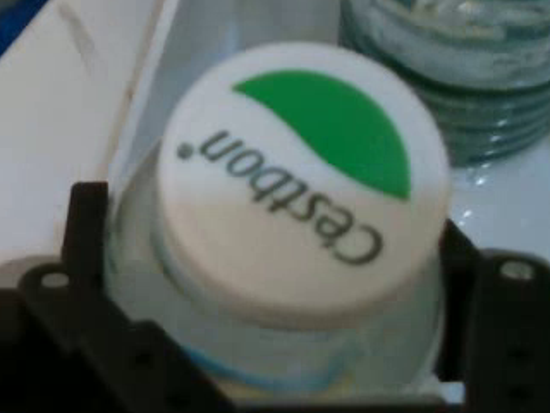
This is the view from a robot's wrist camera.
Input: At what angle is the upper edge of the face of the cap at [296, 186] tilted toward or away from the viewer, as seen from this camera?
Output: 27 degrees away
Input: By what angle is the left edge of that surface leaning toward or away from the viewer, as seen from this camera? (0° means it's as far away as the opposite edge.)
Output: 4 degrees toward
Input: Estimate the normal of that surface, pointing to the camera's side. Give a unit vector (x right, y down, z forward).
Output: [0.04, -0.44, -0.90]
